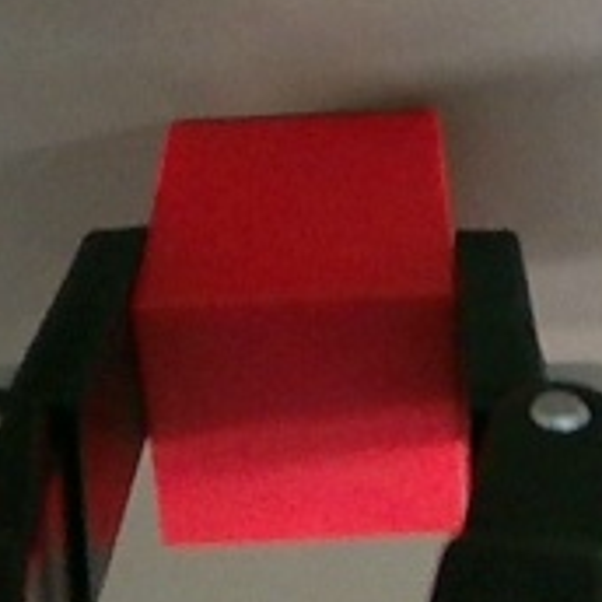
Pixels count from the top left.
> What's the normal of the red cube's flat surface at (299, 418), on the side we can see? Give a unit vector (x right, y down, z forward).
(-0.02, 0.56, -0.83)
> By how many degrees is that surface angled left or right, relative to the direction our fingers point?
Right by 1°
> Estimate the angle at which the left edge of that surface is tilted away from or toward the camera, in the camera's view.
Away from the camera by 2°
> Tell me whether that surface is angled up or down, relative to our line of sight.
Down
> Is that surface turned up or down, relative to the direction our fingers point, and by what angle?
Down by 7°
